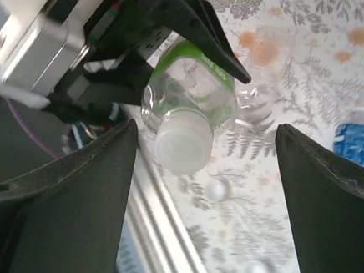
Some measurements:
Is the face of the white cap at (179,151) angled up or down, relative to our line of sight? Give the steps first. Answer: Normal (right, down, forward): (-0.06, 0.49, -0.87)
Result: Down.
